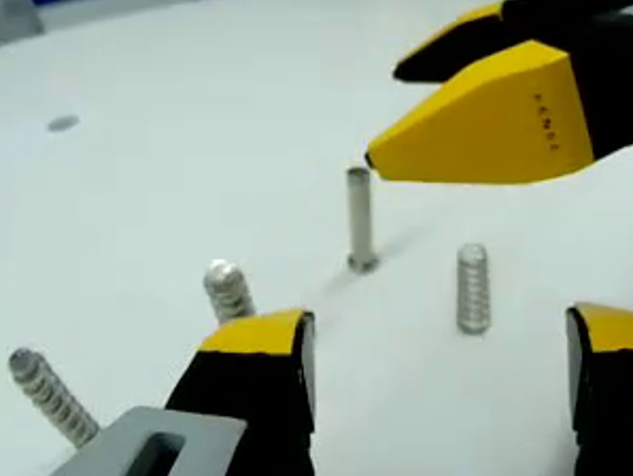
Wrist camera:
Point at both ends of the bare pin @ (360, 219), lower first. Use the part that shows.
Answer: (362, 273) and (358, 164)
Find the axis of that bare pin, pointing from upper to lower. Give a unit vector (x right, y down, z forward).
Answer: x=0.08, y=0.77, z=0.63
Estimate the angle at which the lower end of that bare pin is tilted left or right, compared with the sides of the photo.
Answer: right by 3°
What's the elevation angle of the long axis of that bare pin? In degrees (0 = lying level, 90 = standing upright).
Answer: 90°
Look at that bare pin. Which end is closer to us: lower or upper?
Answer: the upper end
